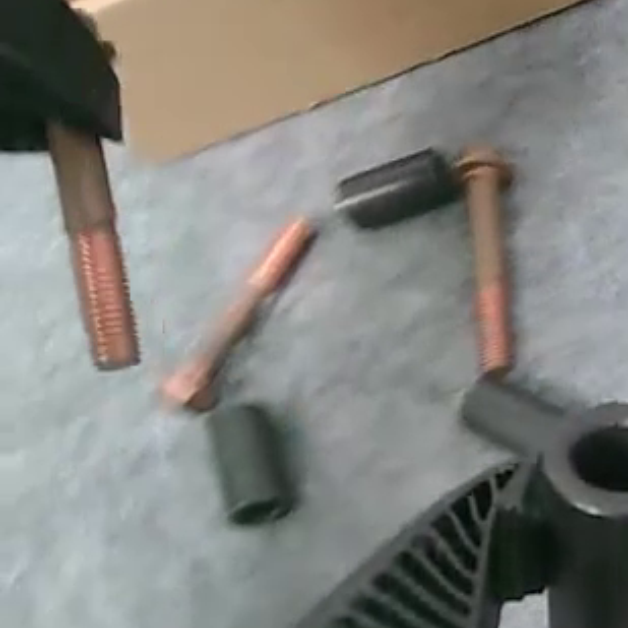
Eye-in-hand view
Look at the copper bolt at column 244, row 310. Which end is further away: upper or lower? the upper end
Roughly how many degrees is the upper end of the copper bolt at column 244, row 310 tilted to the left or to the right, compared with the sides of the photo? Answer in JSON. {"direction": "right", "degrees": 35}
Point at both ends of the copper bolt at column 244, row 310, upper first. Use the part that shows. column 308, row 220 and column 177, row 405
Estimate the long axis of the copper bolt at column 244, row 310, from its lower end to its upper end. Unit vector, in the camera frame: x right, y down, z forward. [0.52, -0.83, 0.20]
